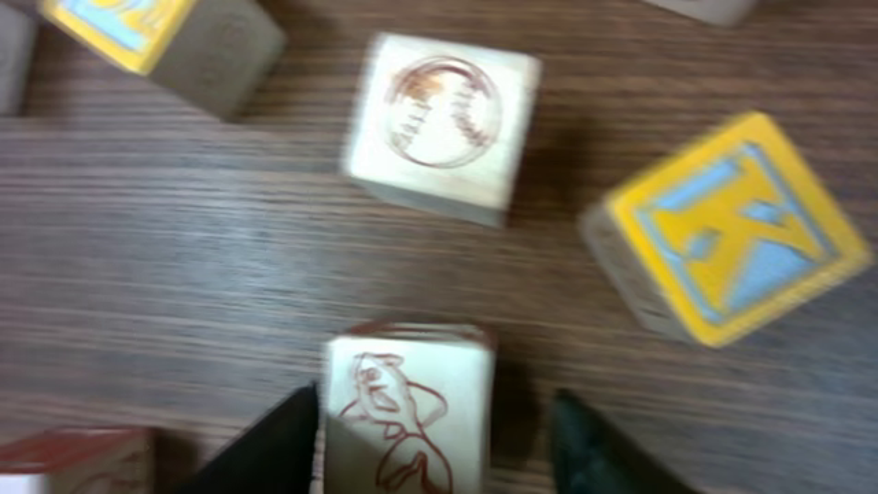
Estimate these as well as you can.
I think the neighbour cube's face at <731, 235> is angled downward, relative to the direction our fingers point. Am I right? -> No
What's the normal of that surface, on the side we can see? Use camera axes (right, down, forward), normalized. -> x=-0.15, y=-0.06, z=-0.99
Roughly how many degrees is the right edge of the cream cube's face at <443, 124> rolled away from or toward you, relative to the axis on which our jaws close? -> 8° toward me
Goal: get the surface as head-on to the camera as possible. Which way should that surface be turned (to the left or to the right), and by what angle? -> Turn it 8° to the right
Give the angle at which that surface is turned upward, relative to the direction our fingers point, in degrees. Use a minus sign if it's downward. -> 27
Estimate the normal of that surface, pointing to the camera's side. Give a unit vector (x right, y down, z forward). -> x=-0.14, y=-0.05, z=-0.99
